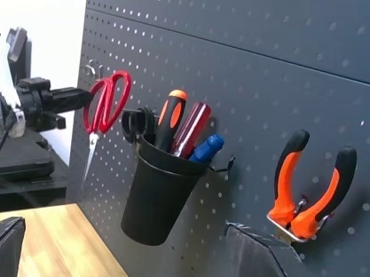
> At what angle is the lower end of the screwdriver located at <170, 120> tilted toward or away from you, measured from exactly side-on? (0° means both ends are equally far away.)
7° toward
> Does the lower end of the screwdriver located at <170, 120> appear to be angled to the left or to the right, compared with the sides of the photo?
Left
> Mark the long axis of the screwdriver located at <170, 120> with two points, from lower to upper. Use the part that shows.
<161, 149> and <179, 89>
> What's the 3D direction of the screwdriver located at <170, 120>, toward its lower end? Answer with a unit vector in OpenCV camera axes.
(-0.29, 0.95, -0.09)
